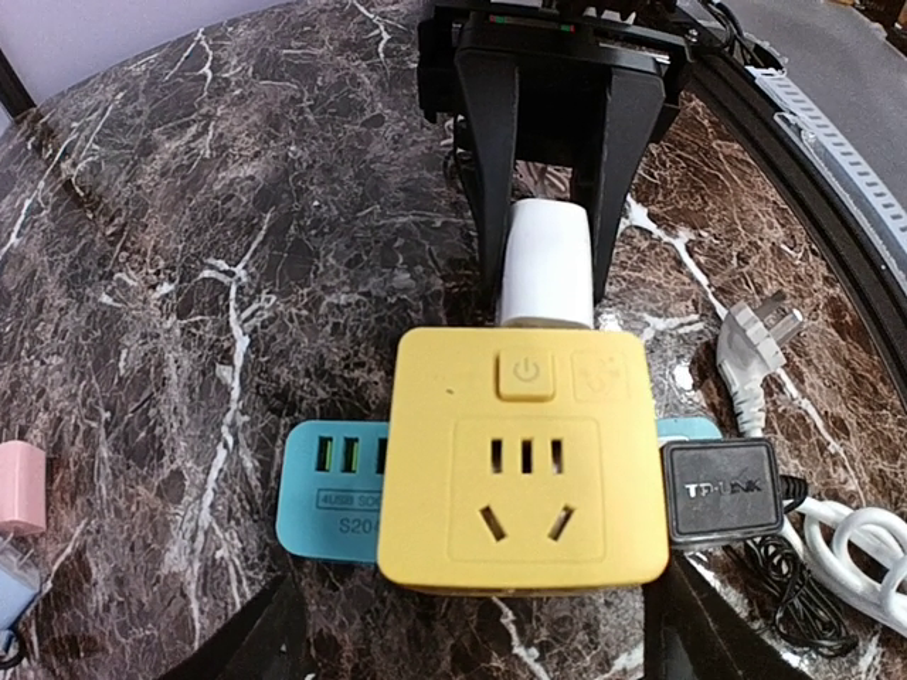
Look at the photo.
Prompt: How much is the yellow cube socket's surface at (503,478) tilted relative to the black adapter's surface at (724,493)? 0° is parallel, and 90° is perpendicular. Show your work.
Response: Normal (right, down, forward): (-0.02, -0.48, -0.88)
Other normal: (-0.03, -0.47, -0.88)
Result: 1 degree

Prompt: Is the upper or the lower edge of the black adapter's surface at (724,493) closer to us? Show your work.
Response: Normal (right, down, forward): (-0.03, -0.47, -0.88)
Result: Lower

